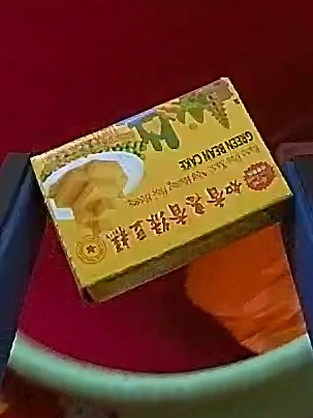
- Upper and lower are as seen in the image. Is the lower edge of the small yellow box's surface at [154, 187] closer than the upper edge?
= yes
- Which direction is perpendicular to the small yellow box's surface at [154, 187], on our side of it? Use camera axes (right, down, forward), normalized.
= [-0.07, -0.35, -0.93]
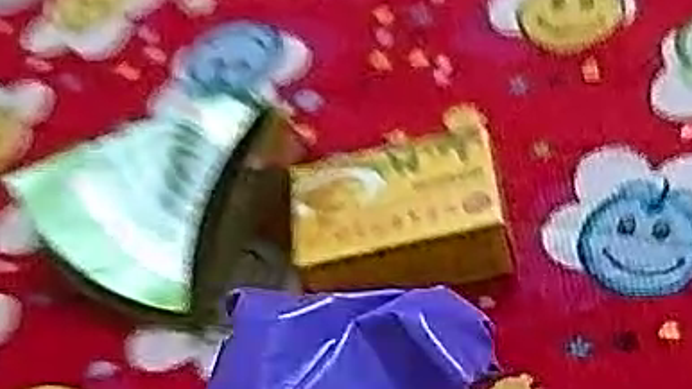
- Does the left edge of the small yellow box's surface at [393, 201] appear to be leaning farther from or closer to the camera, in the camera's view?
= farther
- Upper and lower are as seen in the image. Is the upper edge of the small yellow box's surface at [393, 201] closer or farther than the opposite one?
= farther
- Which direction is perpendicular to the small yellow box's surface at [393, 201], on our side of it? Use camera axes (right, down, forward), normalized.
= [-0.26, -0.62, -0.74]
